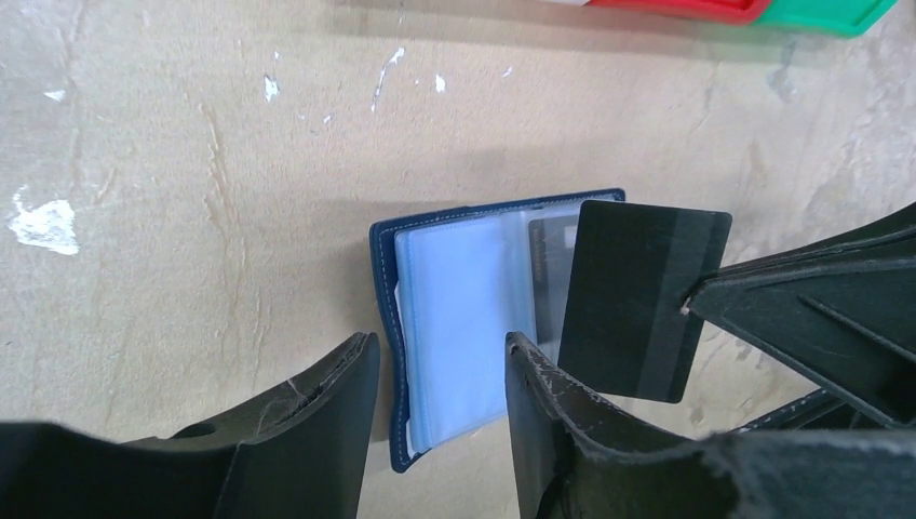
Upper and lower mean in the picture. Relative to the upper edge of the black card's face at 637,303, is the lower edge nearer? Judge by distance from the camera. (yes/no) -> no
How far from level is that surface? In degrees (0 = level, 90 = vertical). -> 42°
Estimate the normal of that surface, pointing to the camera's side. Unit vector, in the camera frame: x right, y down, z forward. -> [-0.22, 0.29, -0.93]
